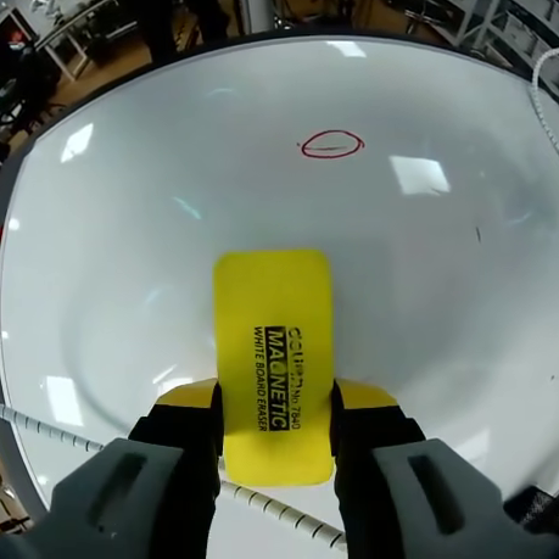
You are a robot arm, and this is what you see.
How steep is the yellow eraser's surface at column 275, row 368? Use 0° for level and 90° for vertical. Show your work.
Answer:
Normal (right, down, forward): (0.01, -0.13, -0.99)
Up: (-0.07, -0.18, -0.98)
Result: 5°.
